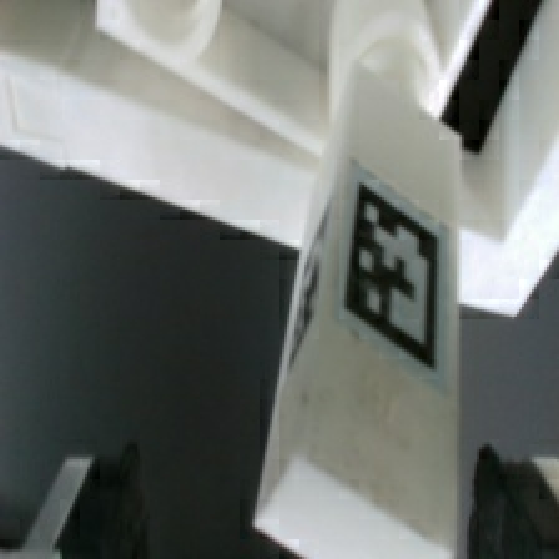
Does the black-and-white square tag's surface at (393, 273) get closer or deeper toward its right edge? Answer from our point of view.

deeper

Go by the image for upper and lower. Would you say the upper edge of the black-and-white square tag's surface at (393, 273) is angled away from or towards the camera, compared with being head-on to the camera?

away from the camera

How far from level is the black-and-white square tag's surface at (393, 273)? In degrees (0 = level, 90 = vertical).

77°

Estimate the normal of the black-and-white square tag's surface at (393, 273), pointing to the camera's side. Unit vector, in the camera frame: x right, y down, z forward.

x=0.26, y=-0.51, z=-0.82

